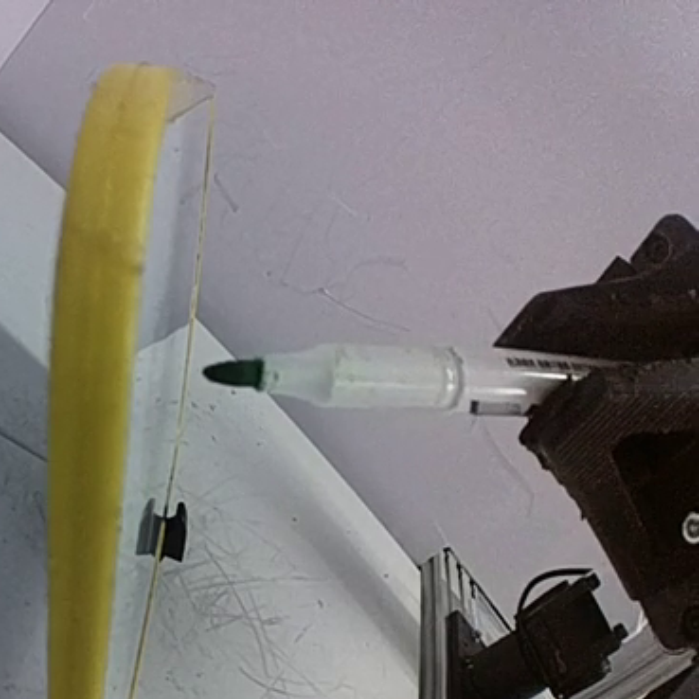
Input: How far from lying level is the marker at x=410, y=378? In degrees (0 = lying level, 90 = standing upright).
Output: 34°
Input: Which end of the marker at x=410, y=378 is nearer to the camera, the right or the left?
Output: left
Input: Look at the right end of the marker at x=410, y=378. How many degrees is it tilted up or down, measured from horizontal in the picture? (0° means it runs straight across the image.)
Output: 1° down
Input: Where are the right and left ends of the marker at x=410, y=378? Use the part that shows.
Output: x=618, y=384 and x=203, y=377
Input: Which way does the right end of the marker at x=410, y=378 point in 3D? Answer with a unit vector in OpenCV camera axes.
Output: (0.89, 0.01, 0.45)
